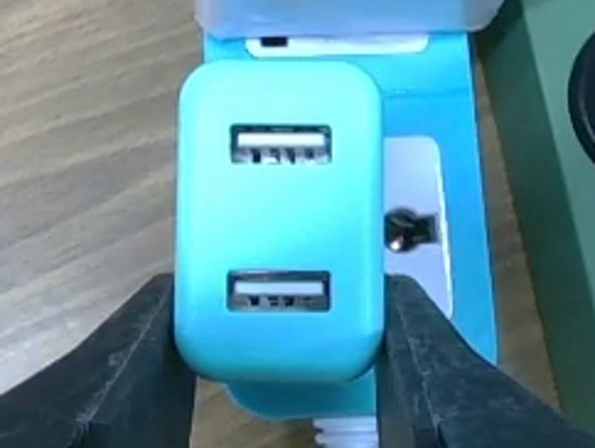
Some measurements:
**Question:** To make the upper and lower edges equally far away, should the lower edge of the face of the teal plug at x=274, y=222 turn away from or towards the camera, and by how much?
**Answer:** turn it 4 deg away from the camera

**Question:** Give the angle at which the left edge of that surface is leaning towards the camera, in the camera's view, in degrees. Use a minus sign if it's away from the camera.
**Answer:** 0

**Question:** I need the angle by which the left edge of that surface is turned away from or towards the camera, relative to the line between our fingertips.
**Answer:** 3 deg towards the camera

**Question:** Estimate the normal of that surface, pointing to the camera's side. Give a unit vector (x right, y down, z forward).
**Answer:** x=0.02, y=-0.07, z=-1.00

